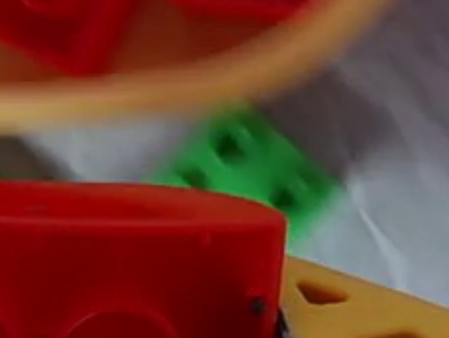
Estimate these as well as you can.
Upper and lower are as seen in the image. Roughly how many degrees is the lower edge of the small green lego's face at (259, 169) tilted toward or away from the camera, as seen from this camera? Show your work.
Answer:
Normal (right, down, forward): x=-0.18, y=0.08, z=-0.98
Result: 5° away.
